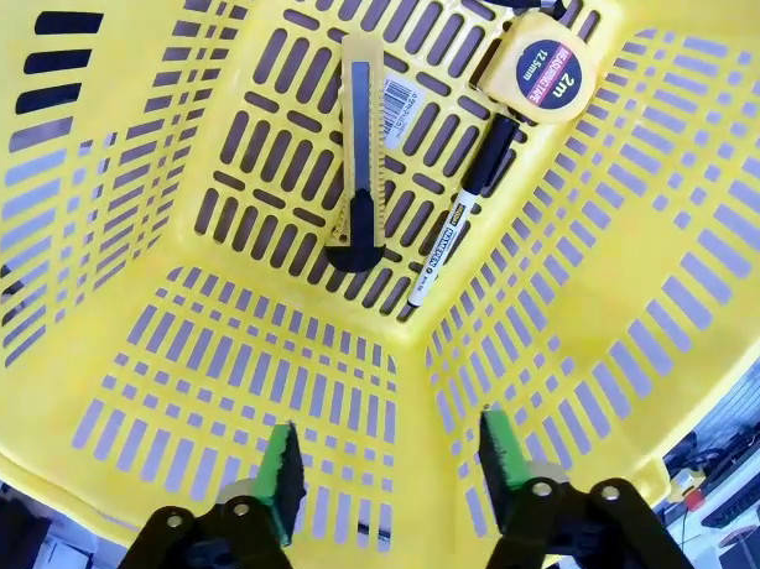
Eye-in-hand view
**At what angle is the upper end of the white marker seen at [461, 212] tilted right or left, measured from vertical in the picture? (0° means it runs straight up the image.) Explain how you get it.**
Ends: upper [509, 118]; lower [411, 305]
Result: right by 28°

